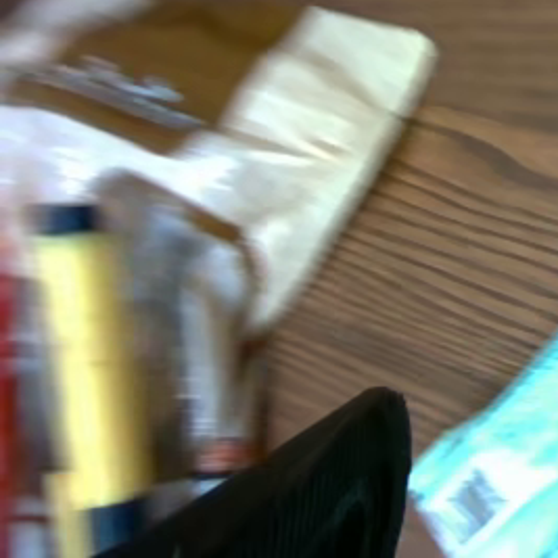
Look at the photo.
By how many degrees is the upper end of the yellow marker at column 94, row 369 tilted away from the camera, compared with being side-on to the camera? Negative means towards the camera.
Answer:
-11
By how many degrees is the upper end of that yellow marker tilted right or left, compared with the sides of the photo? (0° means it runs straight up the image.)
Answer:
Left by 9°.
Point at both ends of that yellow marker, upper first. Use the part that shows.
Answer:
column 66, row 204 and column 122, row 542
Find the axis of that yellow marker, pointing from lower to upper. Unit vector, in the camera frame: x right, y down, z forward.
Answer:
x=-0.16, y=-0.98, z=-0.13
